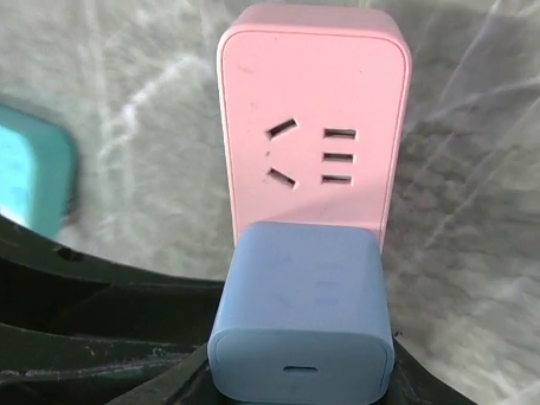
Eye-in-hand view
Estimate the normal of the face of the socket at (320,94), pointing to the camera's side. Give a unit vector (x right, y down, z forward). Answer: (-0.12, 0.55, -0.83)
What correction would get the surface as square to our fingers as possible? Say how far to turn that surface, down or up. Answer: Turn it down by 7 degrees
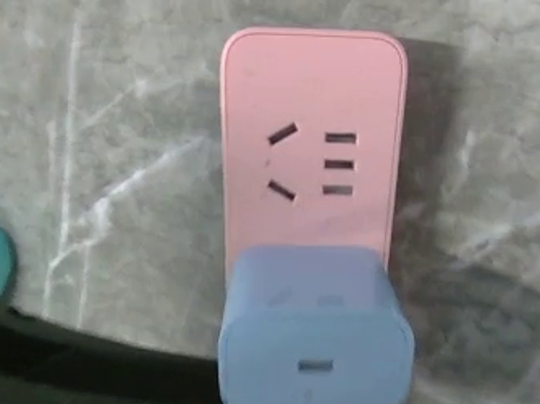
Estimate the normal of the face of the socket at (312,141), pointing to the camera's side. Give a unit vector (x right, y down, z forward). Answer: (-0.04, 0.27, -0.96)
